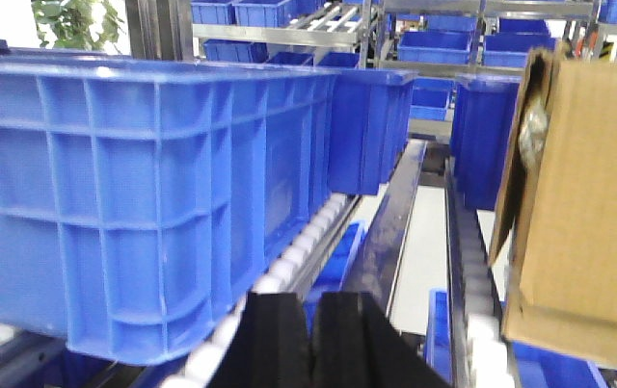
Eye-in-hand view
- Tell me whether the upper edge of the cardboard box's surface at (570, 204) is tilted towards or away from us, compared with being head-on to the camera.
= towards us
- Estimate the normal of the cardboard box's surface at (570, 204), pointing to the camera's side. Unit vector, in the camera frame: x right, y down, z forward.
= (-0.37, 0.20, -0.91)
